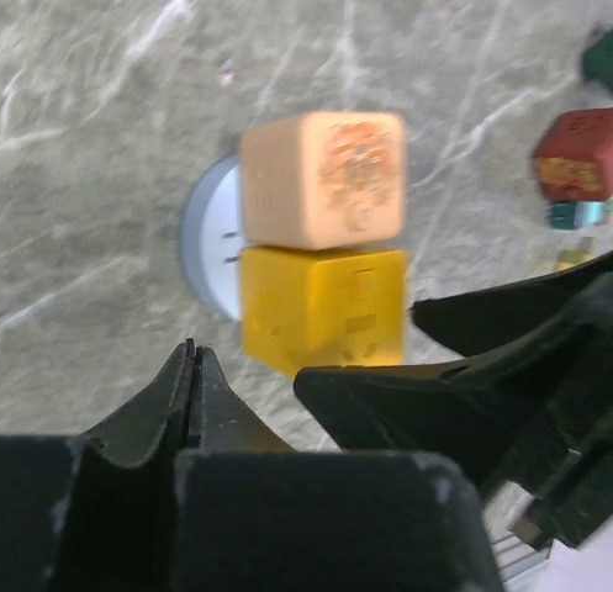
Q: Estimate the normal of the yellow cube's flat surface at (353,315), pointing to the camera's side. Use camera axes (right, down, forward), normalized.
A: x=0.61, y=0.17, z=-0.77
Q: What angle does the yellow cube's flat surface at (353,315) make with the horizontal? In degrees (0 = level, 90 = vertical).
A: 5 deg
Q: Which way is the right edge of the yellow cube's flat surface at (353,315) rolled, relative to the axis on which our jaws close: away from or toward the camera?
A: away
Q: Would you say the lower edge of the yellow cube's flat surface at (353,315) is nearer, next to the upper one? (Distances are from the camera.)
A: nope
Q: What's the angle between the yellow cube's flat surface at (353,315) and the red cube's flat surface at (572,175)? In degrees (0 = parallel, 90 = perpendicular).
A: 88 deg
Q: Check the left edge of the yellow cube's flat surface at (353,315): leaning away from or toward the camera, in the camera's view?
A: toward
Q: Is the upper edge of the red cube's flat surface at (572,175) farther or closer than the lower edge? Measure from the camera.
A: closer
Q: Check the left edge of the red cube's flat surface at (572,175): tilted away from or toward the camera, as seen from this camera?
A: away
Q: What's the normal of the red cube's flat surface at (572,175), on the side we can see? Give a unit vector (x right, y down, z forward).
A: x=-0.64, y=0.71, z=-0.30
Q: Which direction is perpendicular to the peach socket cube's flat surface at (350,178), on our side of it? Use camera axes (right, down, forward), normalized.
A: x=0.62, y=0.17, z=-0.77
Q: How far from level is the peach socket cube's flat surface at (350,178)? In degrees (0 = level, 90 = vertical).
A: 5 deg
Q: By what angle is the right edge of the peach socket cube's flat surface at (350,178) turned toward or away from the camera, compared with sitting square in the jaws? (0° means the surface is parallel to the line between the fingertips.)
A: 28 deg away
